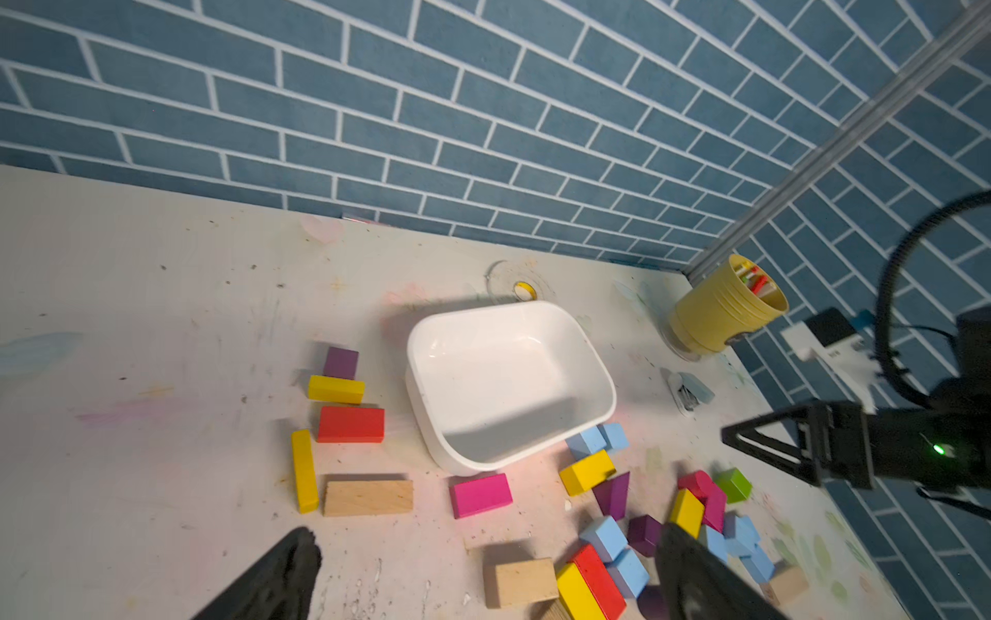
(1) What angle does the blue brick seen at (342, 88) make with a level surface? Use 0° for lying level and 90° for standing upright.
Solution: 0 deg
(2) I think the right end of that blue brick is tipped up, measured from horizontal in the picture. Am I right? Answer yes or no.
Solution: No
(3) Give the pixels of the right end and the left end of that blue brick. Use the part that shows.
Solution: (395, 105) and (282, 69)
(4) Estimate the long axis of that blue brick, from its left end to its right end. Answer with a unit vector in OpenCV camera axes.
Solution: (0.87, 0.05, 0.49)
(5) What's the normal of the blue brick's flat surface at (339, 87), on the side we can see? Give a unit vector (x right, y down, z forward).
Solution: (0.22, 0.85, -0.48)
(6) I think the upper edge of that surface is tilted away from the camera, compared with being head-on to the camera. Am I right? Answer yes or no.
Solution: No
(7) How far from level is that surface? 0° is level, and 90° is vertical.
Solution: 85 deg
